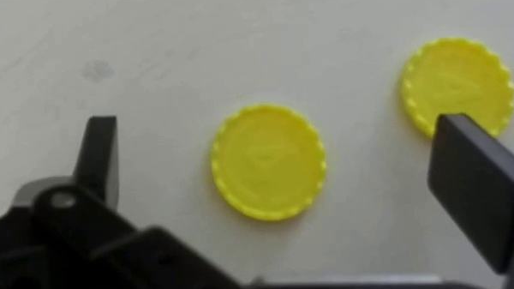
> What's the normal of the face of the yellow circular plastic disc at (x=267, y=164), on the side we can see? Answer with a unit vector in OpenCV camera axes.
x=0.15, y=-0.11, z=-0.98
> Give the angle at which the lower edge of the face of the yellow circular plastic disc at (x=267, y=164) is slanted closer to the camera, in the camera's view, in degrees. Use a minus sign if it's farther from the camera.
4
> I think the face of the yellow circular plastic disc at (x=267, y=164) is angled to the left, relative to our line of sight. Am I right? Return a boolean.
false
